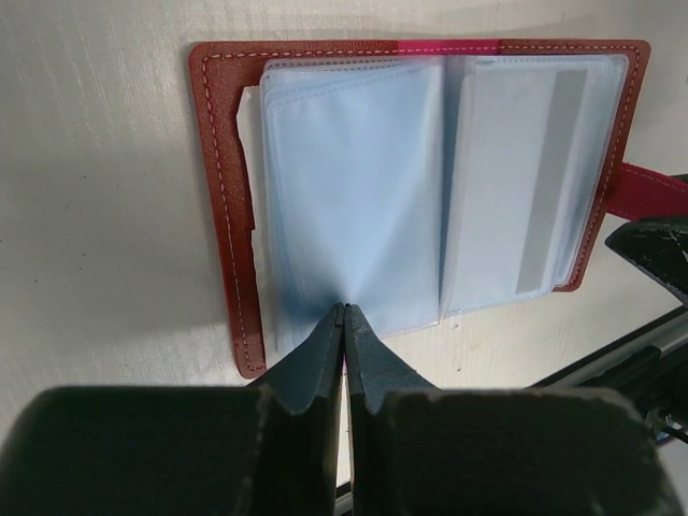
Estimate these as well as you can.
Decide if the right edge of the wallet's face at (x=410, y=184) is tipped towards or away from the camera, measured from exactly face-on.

Away

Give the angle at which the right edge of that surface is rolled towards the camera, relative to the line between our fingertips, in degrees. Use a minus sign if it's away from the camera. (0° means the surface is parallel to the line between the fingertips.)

-23

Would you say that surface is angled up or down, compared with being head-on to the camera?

Down

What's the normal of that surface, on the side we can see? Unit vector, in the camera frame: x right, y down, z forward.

x=0.37, y=0.38, z=-0.84

